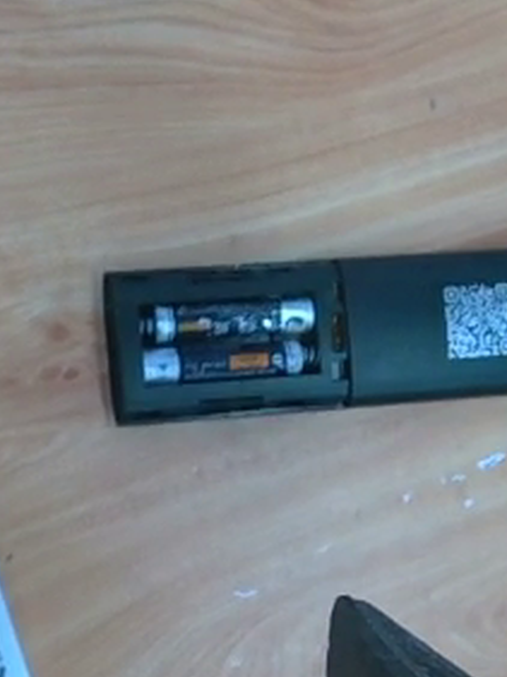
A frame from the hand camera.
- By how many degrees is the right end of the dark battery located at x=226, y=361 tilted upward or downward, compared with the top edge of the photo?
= 4 degrees upward.
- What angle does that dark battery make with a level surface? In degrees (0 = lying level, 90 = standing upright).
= 1 degree.
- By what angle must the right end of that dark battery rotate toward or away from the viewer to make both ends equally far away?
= Turn it 13 degrees toward the viewer.
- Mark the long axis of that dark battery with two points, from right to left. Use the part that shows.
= x=311, y=355 and x=142, y=367
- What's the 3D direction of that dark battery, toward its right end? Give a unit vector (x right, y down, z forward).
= [0.97, -0.06, 0.25]
